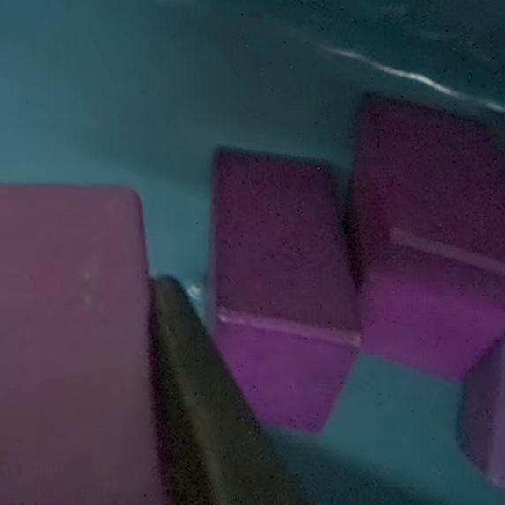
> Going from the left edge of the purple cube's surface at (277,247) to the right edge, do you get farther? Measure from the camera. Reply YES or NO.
YES
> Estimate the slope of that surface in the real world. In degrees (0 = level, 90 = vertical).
41 degrees.
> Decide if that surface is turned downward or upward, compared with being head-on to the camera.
Upward.
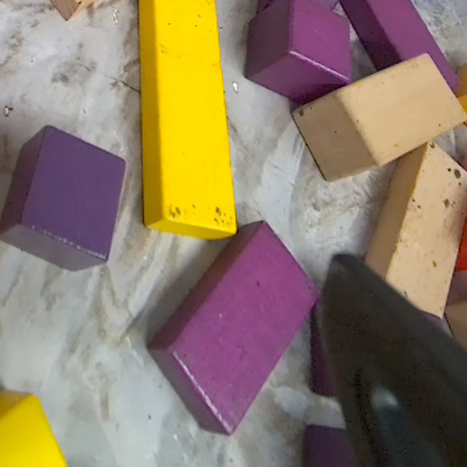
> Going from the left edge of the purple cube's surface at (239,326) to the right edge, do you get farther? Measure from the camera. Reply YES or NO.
YES
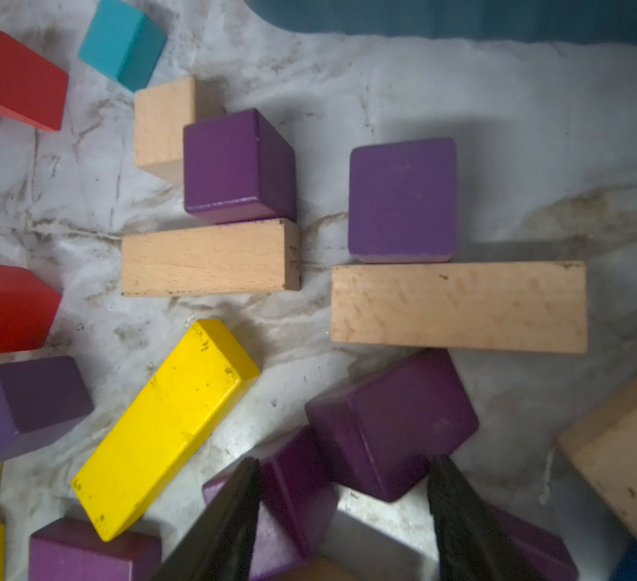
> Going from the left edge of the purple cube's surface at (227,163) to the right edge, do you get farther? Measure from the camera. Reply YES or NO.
NO
